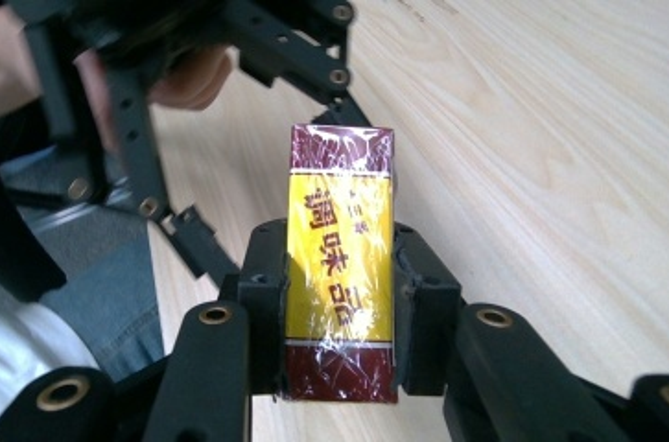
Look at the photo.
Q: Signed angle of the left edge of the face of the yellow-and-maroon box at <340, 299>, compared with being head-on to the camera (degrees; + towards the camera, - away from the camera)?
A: 4
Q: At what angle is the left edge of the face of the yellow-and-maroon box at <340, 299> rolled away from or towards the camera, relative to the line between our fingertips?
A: away by 3 degrees
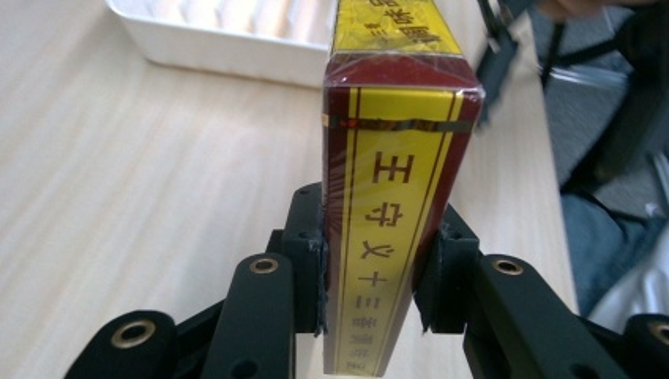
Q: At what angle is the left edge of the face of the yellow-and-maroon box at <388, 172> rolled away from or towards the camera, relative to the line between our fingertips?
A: away by 2 degrees
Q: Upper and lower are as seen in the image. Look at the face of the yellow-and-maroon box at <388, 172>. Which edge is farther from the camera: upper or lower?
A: lower
